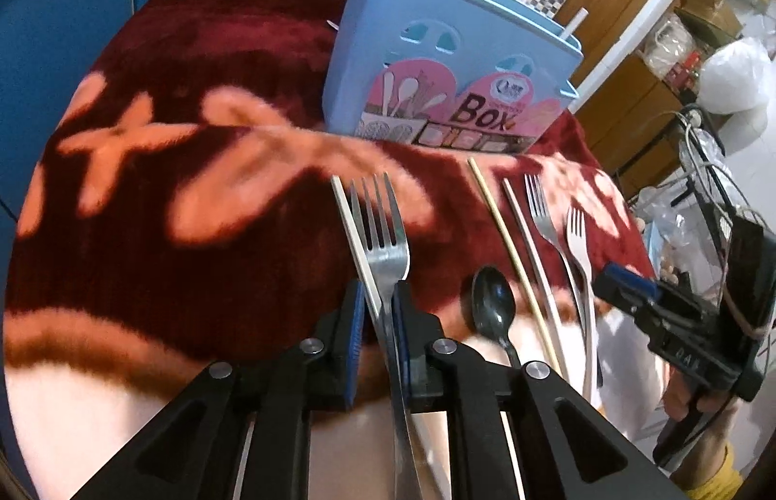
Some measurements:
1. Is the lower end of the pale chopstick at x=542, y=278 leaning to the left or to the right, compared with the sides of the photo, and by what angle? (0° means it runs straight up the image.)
17° right
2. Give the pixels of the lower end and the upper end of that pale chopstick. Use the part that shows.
x=567, y=381 and x=504, y=178
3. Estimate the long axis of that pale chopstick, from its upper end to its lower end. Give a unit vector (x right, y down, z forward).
[0.18, 0.92, -0.33]
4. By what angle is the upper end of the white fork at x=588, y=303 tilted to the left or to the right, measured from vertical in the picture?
6° left
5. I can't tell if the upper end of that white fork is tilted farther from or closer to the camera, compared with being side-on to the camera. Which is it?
farther
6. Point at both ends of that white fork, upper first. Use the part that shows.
x=570, y=206 and x=591, y=401
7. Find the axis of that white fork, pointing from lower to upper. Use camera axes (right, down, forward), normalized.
[0.14, -0.88, 0.45]
